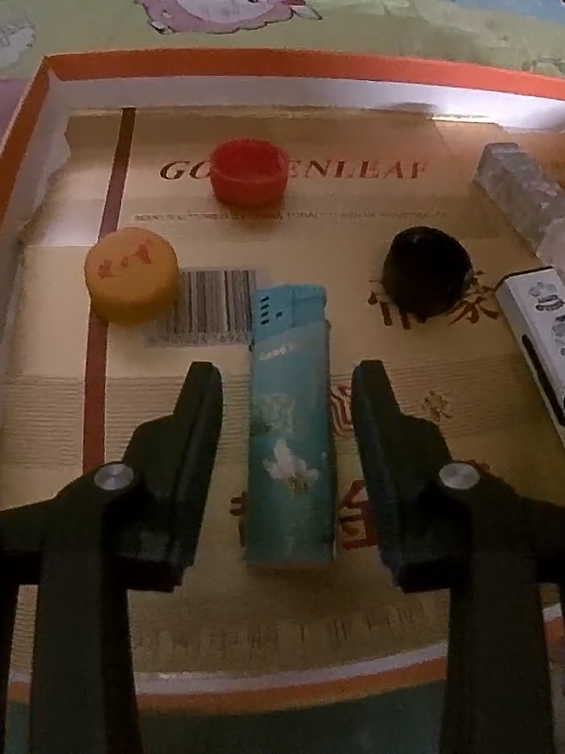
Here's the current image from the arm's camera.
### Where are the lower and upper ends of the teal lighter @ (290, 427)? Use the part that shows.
(289, 569) and (291, 284)

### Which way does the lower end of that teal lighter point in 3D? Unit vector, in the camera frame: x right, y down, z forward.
[-0.01, 0.92, -0.39]

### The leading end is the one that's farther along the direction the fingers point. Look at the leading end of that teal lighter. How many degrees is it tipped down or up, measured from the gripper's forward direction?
37° up

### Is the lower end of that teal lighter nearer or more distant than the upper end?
nearer

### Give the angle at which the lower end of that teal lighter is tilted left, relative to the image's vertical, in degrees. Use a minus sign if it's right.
0

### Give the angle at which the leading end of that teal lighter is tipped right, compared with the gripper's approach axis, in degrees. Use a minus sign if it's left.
1

